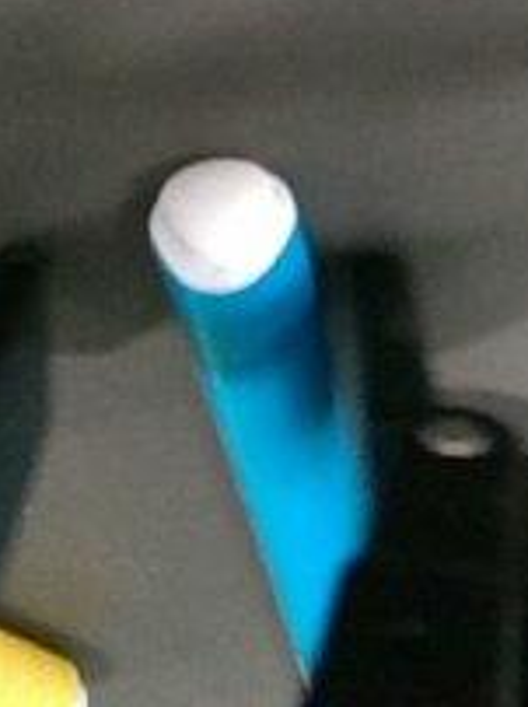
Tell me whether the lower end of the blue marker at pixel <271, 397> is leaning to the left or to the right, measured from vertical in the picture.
Right.
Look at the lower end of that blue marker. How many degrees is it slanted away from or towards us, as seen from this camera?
56 deg away.
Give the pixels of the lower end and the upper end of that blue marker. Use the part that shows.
<339, 664> and <211, 160>
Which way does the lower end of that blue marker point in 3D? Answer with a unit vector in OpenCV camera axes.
x=0.16, y=0.60, z=0.78
